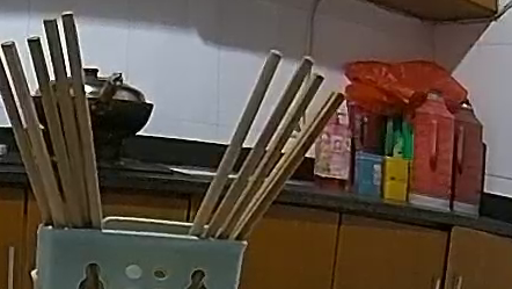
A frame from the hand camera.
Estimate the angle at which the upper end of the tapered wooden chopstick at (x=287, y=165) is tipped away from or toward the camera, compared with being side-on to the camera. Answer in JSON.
{"direction": "toward", "degrees": 6}

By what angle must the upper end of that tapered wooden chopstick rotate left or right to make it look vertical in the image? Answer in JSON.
{"turn": "left", "degrees": 35}

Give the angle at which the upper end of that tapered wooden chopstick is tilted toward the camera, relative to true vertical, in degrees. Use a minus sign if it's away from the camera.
7

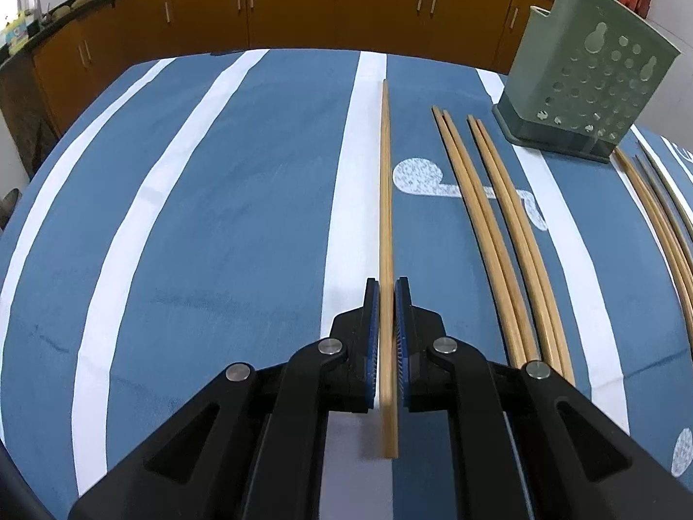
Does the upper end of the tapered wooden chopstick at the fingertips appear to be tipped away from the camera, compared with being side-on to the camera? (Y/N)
Y

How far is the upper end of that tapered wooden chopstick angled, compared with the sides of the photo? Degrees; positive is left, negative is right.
1

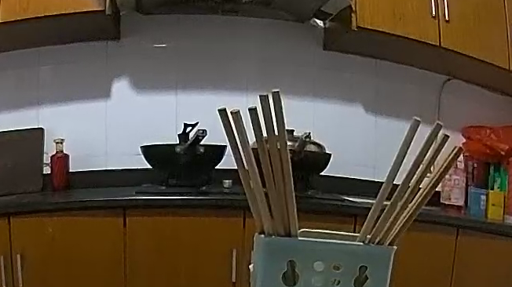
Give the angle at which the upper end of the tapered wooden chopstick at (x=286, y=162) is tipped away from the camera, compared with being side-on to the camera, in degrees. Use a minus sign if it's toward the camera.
-17

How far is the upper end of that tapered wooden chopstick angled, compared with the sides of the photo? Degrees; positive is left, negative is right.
8

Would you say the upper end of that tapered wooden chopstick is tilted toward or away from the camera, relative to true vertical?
Toward.

